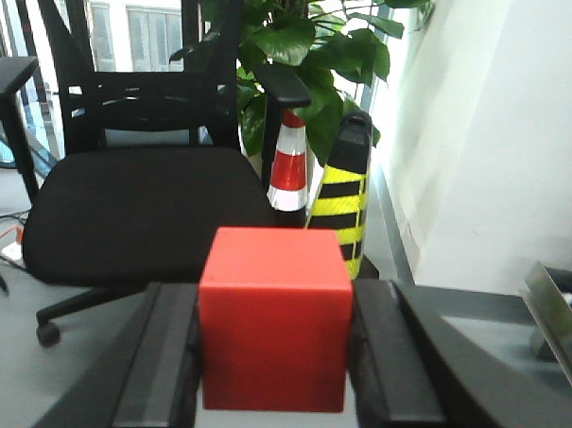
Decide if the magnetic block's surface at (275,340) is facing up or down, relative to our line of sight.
down
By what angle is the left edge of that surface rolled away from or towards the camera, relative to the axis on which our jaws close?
towards the camera by 4°
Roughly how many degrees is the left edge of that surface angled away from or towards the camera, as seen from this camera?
towards the camera by 7°
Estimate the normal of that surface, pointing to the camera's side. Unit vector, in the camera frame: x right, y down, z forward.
[0.11, 0.40, -0.91]
